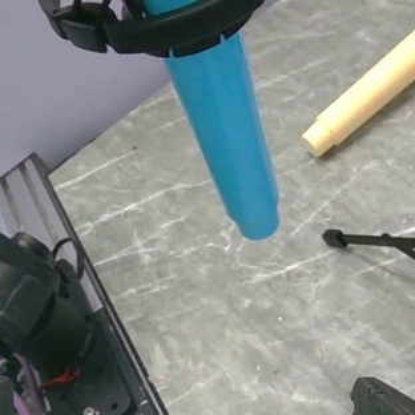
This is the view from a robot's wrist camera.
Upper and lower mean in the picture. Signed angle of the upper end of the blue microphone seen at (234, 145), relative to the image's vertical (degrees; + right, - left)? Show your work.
Ends: upper (201, 44); lower (264, 238)
Result: -18
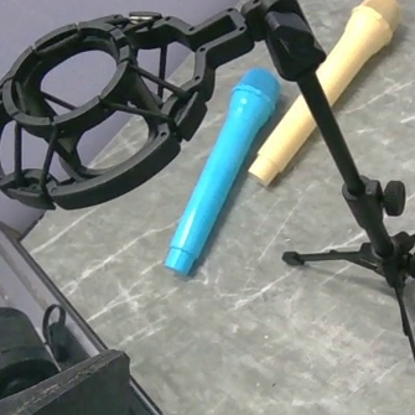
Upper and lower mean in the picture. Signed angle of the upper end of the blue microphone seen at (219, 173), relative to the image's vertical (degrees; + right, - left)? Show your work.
Ends: upper (267, 71); lower (175, 271)
Result: 25
